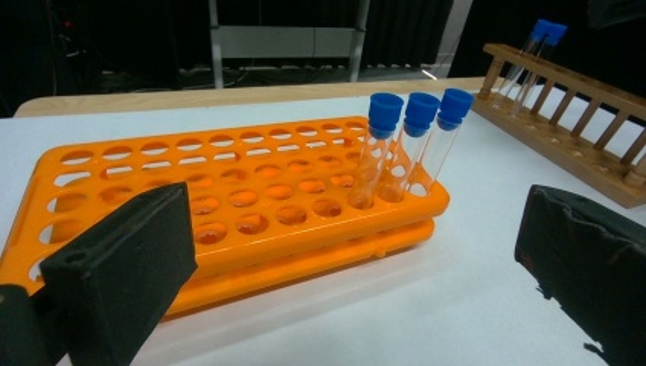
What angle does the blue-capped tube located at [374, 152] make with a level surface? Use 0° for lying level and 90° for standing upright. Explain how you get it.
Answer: Ends: upper [389, 93]; lower [359, 209]
Axis, lower to upper (right, down, forward): [0.10, -0.72, -0.69]
Up: [0.12, -0.79, -0.61]
Result: 84 degrees.
